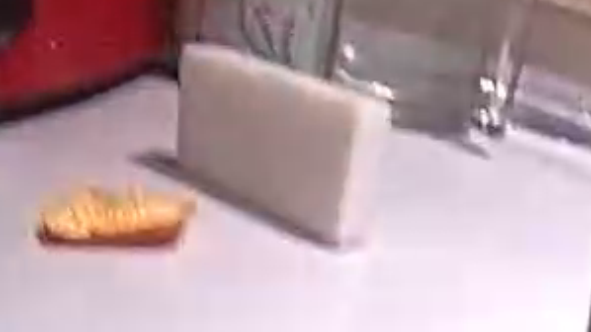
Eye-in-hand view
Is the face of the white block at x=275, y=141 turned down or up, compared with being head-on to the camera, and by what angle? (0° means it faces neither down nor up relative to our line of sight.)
5 deg down
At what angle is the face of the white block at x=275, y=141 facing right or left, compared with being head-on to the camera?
47 deg left
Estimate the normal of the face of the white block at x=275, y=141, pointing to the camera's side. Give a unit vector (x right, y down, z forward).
x=-0.72, y=0.06, z=-0.69
